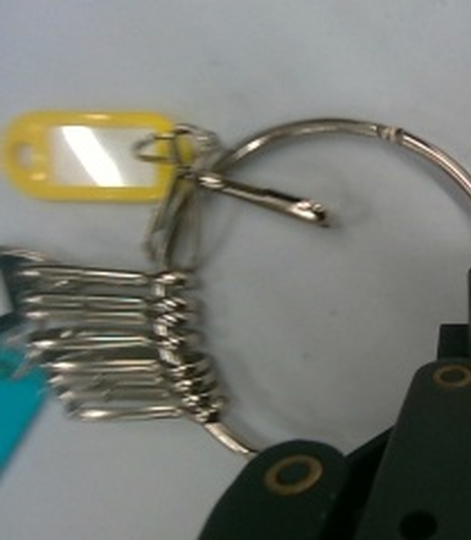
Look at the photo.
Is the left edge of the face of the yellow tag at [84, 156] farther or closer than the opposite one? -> farther
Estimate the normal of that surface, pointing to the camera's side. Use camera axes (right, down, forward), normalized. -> [-0.48, 0.07, -0.87]
